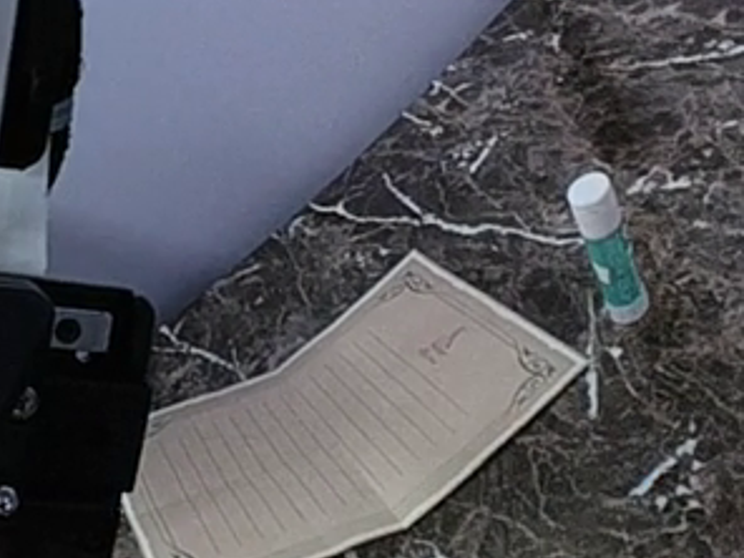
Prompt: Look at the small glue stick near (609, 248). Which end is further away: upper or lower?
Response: The lower end.

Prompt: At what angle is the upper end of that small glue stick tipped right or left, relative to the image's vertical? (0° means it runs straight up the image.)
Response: 18 degrees left.

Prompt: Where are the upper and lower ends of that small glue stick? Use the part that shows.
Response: (584, 174) and (632, 322)

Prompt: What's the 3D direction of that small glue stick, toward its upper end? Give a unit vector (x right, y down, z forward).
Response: [-0.41, -0.71, -0.57]

